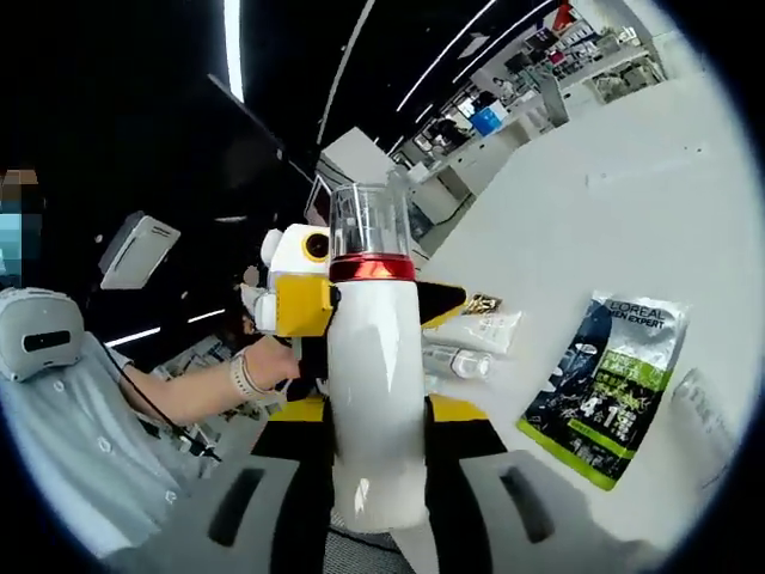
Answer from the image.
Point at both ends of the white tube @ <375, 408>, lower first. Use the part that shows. <378, 531> and <373, 280>
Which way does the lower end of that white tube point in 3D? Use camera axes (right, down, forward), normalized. (0.02, 0.97, -0.25)
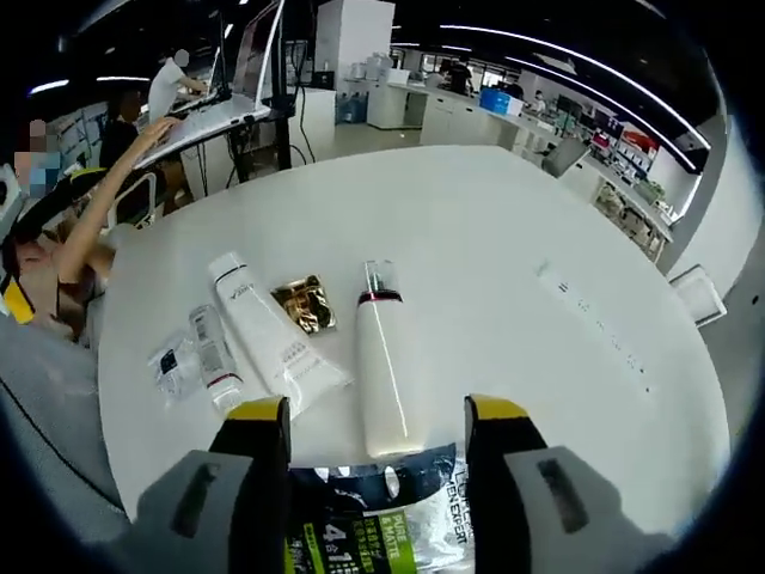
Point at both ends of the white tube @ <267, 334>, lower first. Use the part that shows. <325, 403> and <217, 258>
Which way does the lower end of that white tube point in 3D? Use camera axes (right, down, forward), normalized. (0.71, 0.64, -0.28)
